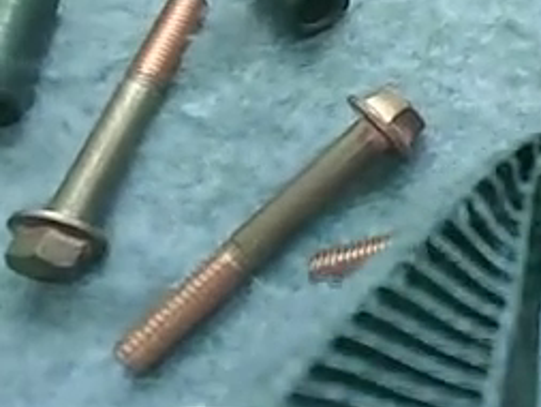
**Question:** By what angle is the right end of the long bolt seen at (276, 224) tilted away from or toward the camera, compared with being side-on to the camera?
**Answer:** 5° toward.

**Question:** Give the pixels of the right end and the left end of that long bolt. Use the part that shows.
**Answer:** (407, 102) and (124, 365)

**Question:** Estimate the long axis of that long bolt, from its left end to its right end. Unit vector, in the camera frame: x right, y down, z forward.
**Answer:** x=0.72, y=-0.69, z=-0.07

